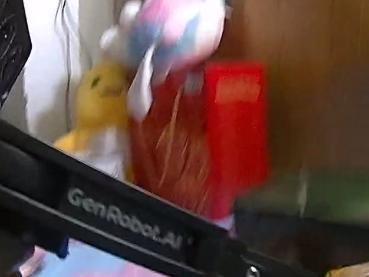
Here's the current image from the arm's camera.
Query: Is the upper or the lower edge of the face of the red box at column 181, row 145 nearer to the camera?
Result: the upper edge
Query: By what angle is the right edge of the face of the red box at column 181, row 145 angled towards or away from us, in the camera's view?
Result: towards us by 54°
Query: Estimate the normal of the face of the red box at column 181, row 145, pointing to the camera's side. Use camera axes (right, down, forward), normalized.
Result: x=-0.80, y=0.14, z=-0.59
